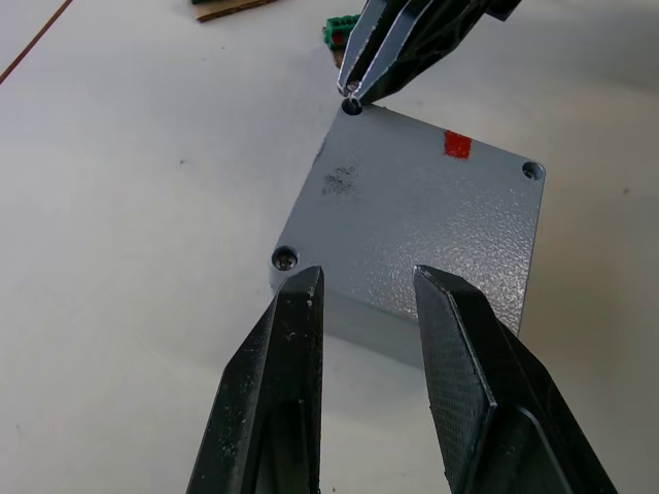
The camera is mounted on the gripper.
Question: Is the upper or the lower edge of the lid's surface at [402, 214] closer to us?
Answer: lower

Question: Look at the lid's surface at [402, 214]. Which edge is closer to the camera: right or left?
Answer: left

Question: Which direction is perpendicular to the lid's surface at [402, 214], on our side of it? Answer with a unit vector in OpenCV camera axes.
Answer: [0.10, -0.38, -0.92]

